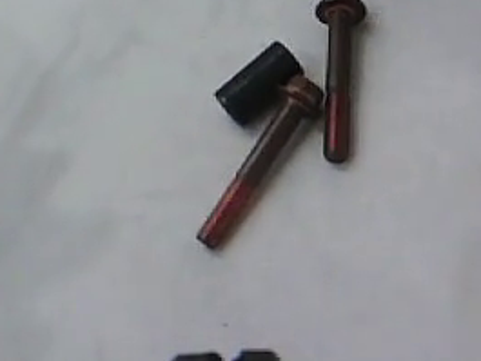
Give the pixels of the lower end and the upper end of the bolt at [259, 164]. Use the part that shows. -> [207, 247] and [311, 81]
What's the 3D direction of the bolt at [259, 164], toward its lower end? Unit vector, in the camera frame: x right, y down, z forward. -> (-0.53, 0.84, -0.11)
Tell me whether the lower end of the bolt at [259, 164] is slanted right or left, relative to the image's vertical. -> left
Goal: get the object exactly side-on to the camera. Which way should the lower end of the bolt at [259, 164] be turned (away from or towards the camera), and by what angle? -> turn it away from the camera by 8 degrees
